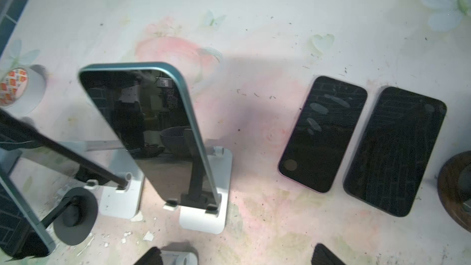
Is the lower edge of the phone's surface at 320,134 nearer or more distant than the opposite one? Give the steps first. Normal (right, down, forward): x=-0.18, y=-0.32, z=-0.93
Result: nearer
